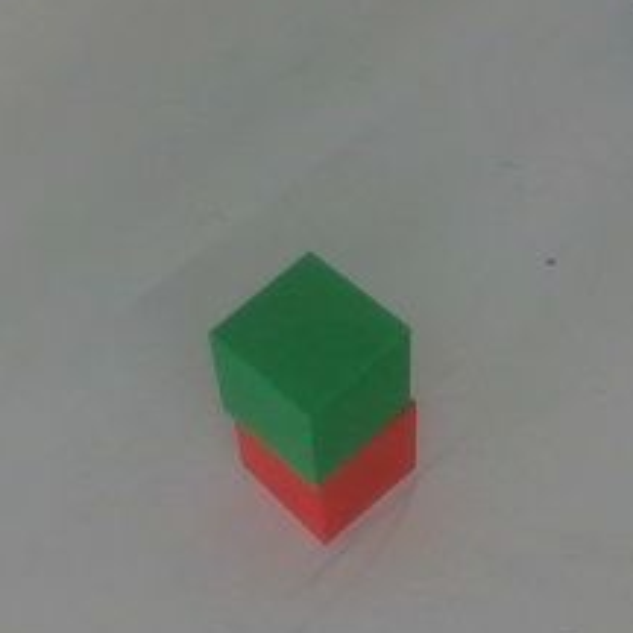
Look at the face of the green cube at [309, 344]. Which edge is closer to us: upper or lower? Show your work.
Normal (right, down, forward): (-0.04, -0.52, -0.85)
Result: The lower edge
